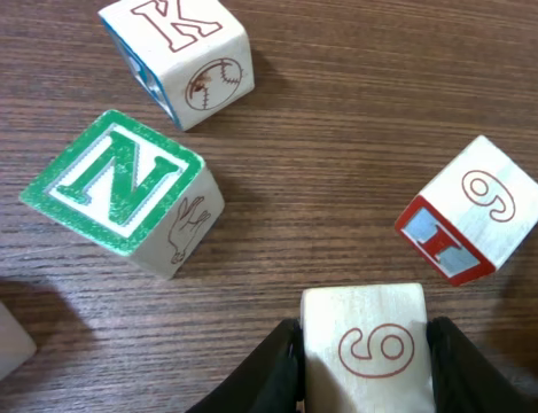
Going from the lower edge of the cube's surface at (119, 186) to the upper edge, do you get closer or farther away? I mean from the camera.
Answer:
Farther away.
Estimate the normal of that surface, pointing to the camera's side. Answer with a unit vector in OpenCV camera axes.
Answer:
[-0.06, -0.34, -0.94]
